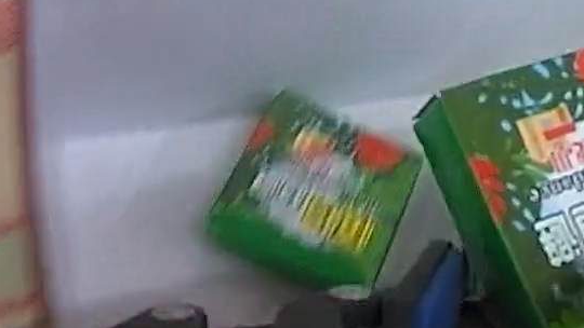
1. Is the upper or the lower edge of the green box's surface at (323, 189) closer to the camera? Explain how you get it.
Normal (right, down, forward): [0.12, -0.46, -0.88]
Result: The lower edge.
